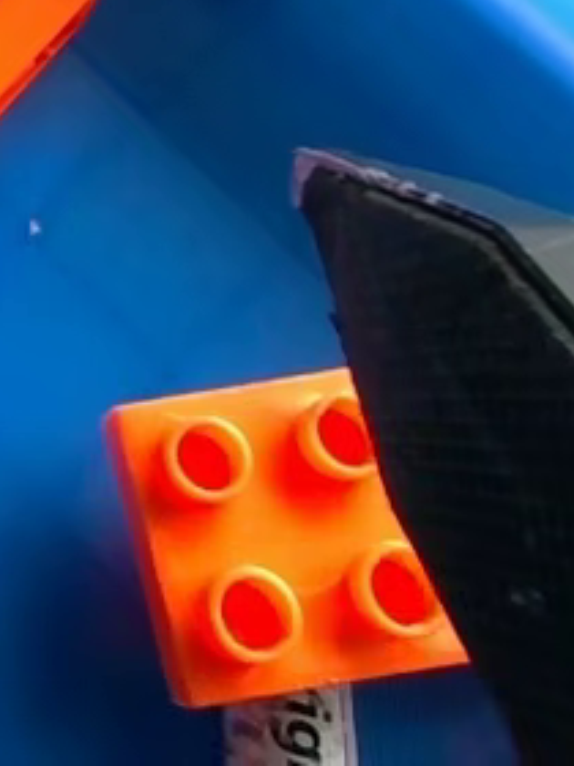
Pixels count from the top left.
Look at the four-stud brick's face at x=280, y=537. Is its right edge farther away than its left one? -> Yes.
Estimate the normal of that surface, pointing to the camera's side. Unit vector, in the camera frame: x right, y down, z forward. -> [0.30, -0.20, -0.93]
